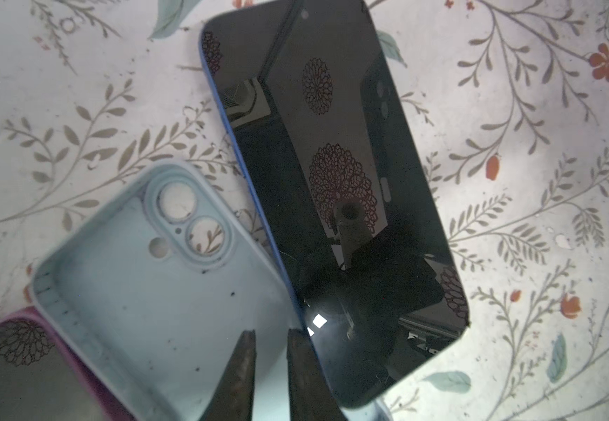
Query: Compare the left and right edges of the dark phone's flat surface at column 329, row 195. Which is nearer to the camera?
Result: the left edge
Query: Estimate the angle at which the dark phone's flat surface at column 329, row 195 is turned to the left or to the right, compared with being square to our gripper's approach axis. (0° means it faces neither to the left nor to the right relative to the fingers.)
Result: 2° to the left
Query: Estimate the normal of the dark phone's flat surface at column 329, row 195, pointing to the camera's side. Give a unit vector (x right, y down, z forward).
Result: (0.12, 0.01, -0.99)
